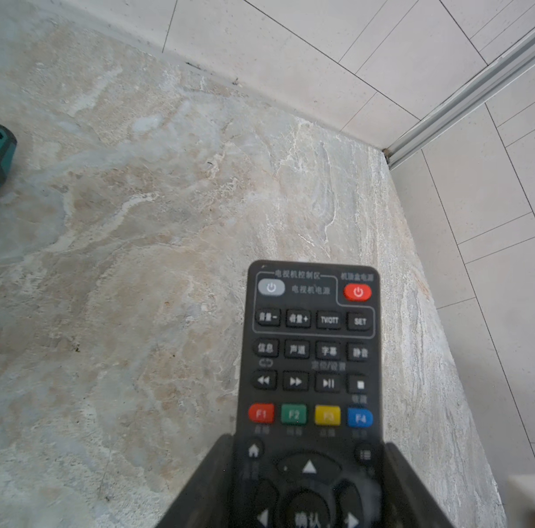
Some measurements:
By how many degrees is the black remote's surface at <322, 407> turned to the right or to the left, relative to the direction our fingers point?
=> 4 deg right
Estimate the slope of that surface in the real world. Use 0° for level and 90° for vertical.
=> 36 deg
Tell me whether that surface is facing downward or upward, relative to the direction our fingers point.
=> up
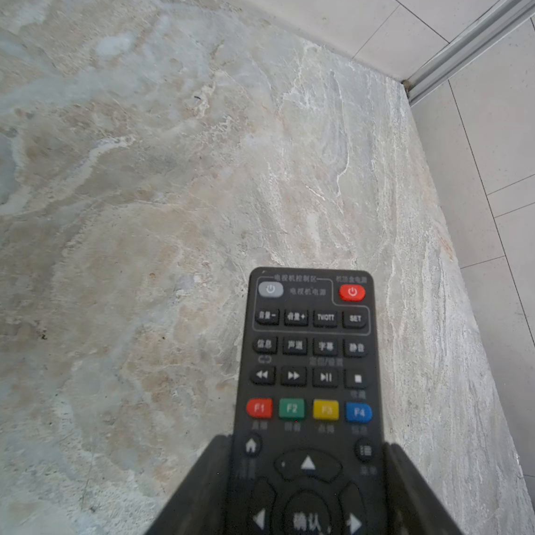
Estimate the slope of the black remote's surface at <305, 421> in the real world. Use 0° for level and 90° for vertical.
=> 37 deg
